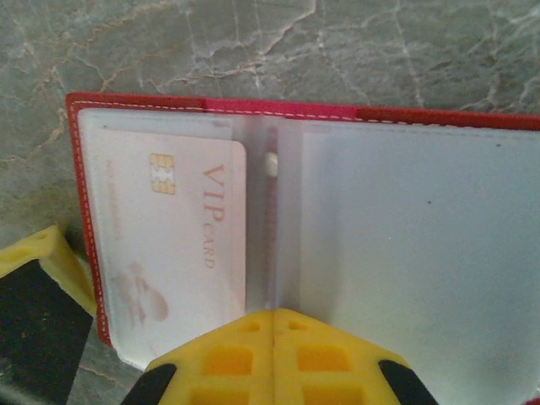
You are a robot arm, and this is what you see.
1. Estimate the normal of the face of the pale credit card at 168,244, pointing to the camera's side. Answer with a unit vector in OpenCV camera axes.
(-0.44, 0.24, -0.86)
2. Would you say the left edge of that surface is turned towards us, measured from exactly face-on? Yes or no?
No.
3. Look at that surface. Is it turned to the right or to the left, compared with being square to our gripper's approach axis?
To the left.
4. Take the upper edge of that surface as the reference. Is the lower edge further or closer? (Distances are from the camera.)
Further.
